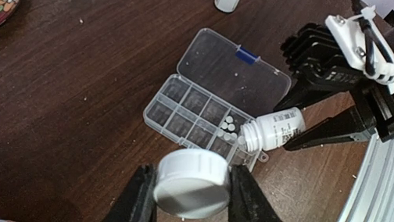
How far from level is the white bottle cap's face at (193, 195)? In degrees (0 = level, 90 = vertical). 59°
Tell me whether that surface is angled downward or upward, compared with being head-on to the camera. down
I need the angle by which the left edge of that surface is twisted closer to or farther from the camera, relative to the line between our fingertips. 2° farther
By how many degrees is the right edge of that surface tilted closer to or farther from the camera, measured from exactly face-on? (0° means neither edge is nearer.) 3° closer
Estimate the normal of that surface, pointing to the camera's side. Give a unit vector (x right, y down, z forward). x=-0.02, y=0.57, z=-0.82
